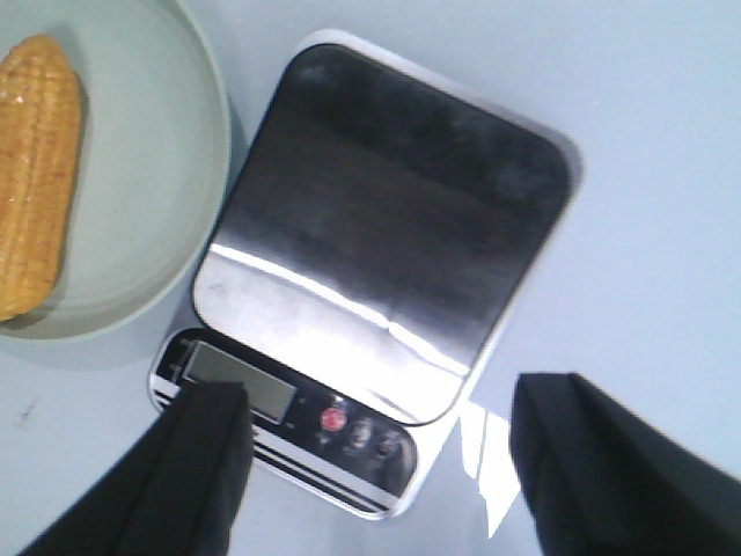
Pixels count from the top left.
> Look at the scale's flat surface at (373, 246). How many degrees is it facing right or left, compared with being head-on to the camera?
5 deg left
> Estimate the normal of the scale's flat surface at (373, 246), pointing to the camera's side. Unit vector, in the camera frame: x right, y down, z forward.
(-0.10, 0.14, -0.99)
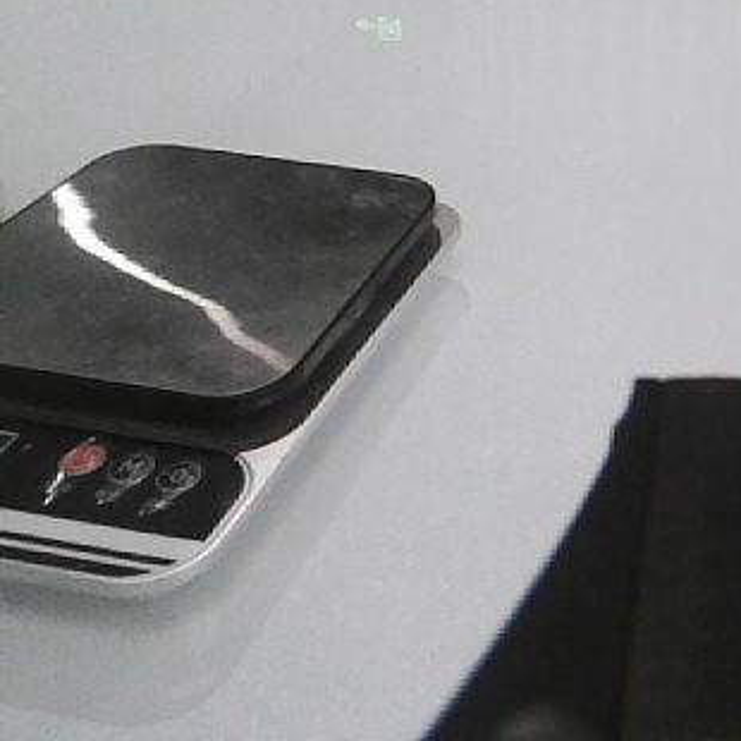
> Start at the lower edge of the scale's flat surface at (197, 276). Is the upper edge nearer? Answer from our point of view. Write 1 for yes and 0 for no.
0
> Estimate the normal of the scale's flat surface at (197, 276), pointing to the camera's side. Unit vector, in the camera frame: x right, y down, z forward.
(-0.10, -0.79, -0.60)
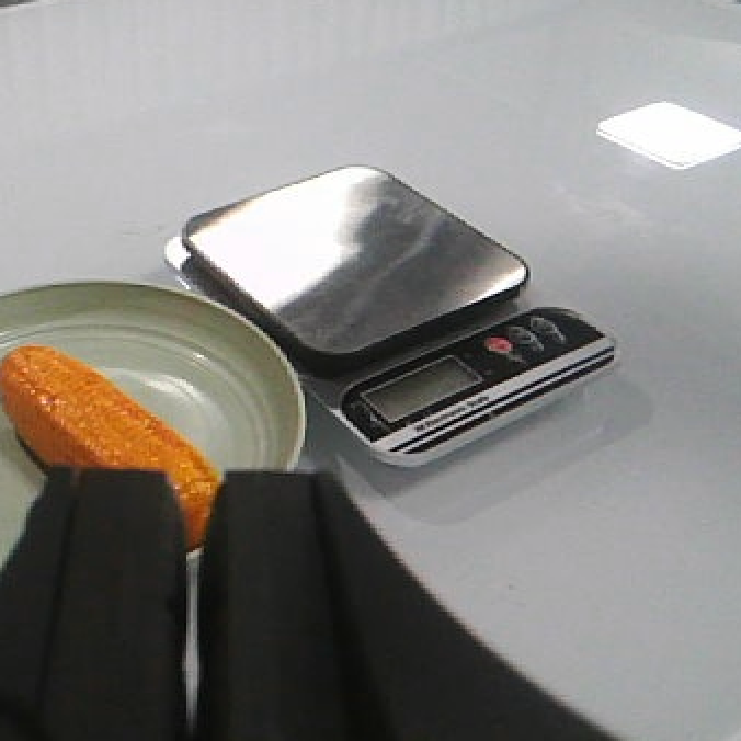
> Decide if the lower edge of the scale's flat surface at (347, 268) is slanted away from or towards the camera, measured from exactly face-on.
towards
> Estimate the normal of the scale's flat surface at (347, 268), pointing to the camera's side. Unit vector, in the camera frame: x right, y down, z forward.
(0.10, -0.77, -0.63)
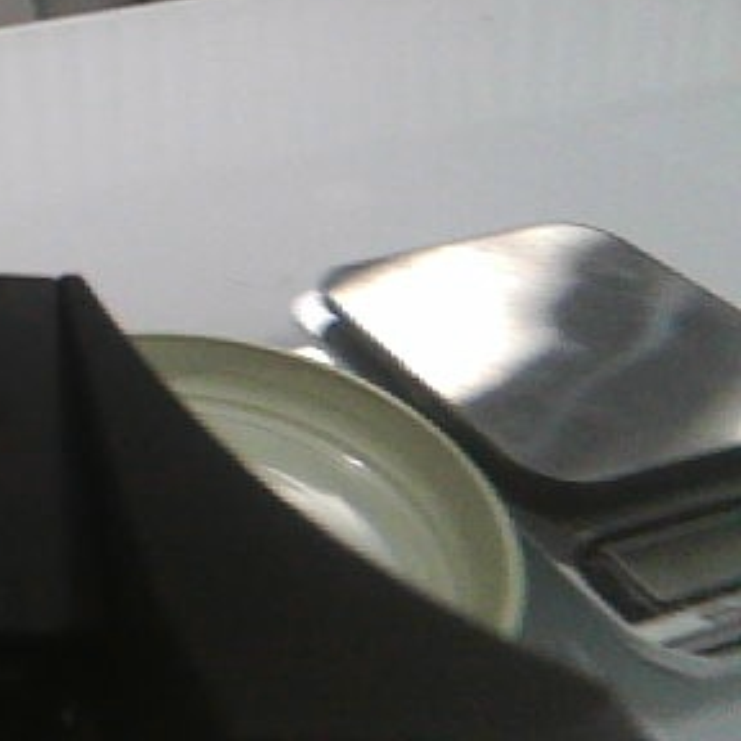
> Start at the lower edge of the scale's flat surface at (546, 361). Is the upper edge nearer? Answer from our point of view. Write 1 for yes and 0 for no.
0
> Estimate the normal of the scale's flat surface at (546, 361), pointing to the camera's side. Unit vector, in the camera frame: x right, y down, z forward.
(0.10, -0.82, -0.56)
